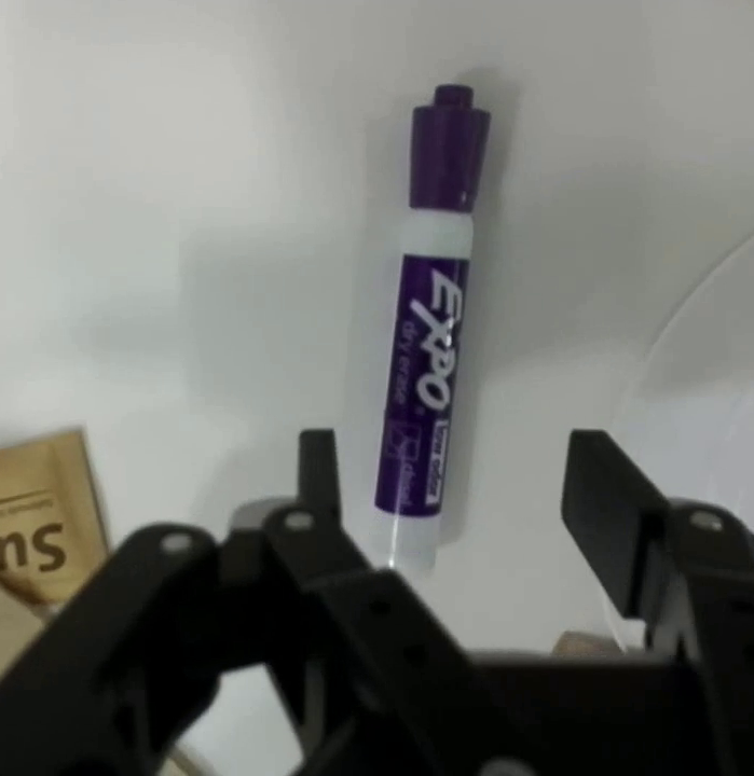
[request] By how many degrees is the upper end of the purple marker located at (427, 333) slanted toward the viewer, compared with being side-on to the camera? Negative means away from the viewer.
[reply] 8
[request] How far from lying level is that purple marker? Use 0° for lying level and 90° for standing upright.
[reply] 0°
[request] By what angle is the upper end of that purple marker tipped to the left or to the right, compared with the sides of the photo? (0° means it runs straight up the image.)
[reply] 7° to the right
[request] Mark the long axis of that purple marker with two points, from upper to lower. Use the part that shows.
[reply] (456, 84) and (400, 569)
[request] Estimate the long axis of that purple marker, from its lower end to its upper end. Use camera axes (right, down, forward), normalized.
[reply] [0.10, -0.97, -0.21]
